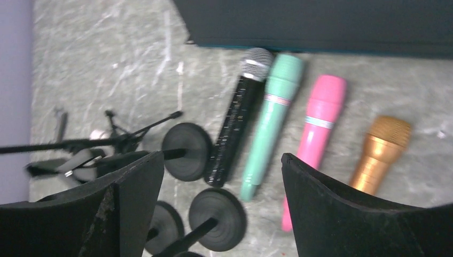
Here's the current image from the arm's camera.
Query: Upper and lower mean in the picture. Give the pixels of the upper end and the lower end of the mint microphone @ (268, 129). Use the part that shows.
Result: (293, 55) and (244, 200)
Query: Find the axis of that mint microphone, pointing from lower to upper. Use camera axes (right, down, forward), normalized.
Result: x=0.28, y=-0.94, z=-0.21
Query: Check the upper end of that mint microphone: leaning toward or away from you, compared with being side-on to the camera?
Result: Toward
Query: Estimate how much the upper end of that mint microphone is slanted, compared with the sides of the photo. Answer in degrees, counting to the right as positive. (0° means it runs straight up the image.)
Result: 18
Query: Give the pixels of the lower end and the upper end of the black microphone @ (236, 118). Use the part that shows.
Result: (212, 186) and (261, 48)
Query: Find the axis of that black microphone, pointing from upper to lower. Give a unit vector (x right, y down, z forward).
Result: x=-0.32, y=0.92, z=0.23
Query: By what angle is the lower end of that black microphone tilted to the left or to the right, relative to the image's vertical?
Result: 20 deg left
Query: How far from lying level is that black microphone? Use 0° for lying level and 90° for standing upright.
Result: 4 deg
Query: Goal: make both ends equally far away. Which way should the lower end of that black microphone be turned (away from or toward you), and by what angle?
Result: Turn it 11 deg toward me
